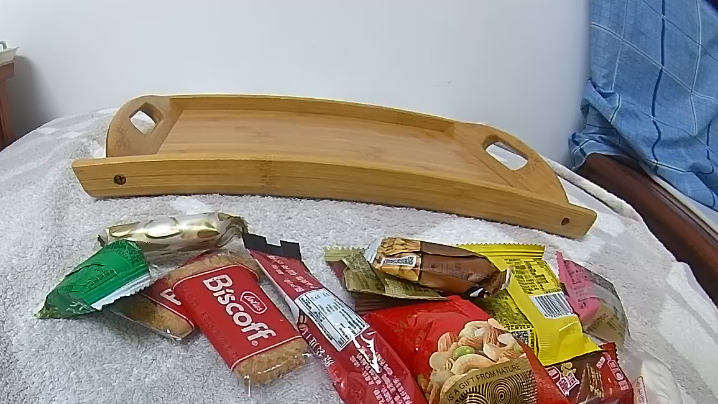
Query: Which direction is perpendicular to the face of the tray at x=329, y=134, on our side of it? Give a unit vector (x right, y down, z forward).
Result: (0.16, -0.92, -0.35)
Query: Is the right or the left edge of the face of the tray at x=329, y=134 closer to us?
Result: The left edge
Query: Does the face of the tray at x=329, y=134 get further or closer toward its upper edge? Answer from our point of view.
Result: Further
